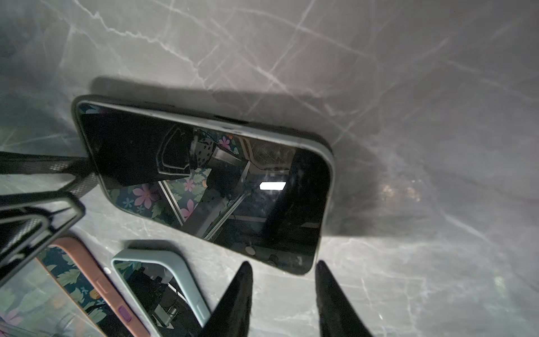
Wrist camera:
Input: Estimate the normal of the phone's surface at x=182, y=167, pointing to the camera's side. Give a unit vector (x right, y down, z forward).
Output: (-0.26, 0.45, -0.86)
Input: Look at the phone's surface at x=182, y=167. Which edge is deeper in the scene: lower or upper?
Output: the lower edge
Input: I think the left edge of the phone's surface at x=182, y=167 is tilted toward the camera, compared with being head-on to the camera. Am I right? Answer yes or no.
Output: no
